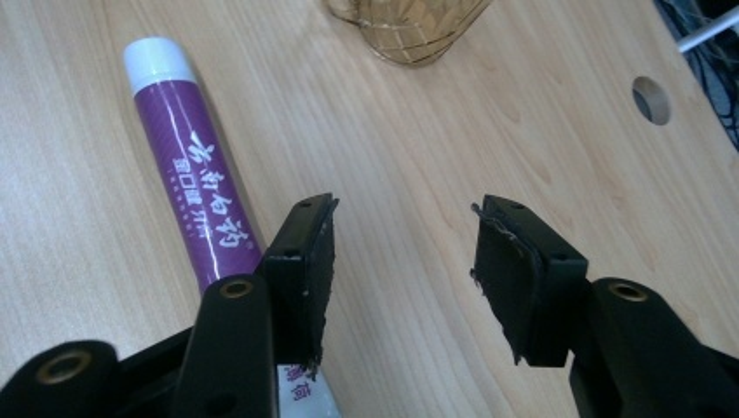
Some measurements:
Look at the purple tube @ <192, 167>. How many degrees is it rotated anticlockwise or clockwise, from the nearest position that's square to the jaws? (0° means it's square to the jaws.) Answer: 23° anticlockwise
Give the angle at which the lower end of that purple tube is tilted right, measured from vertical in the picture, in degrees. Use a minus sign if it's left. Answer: 20
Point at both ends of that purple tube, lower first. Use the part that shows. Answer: <232, 280> and <146, 38>
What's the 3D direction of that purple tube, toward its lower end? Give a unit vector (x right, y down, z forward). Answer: (0.36, 0.93, -0.06)
